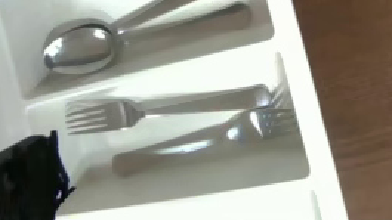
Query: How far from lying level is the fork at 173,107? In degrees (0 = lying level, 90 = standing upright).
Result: 3°
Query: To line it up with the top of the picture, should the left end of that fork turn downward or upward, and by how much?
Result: turn it 8° up
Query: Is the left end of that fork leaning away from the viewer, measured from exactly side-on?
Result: yes
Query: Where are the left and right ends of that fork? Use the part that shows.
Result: 67,121 and 271,94
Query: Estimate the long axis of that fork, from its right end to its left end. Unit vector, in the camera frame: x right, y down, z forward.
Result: x=-0.90, y=0.10, z=0.43
